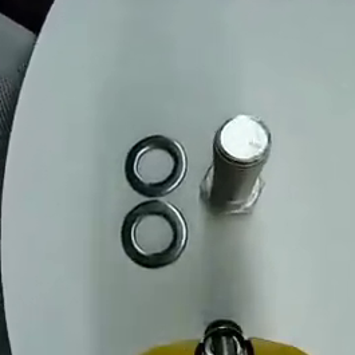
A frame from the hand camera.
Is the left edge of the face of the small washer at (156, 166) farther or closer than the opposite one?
farther
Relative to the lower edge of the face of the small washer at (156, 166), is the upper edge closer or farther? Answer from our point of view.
farther
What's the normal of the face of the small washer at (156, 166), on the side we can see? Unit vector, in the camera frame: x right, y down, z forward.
x=-0.13, y=-0.31, z=-0.94
